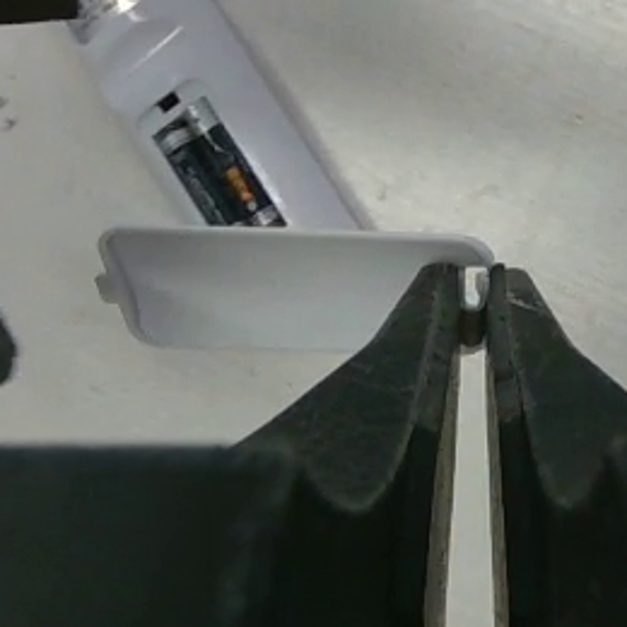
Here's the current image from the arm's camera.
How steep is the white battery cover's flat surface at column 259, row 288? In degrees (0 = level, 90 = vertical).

33°

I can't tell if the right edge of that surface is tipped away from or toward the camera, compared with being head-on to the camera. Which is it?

toward the camera

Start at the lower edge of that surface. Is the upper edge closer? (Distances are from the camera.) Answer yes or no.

yes

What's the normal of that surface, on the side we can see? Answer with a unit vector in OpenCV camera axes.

(-0.18, 0.70, -0.69)

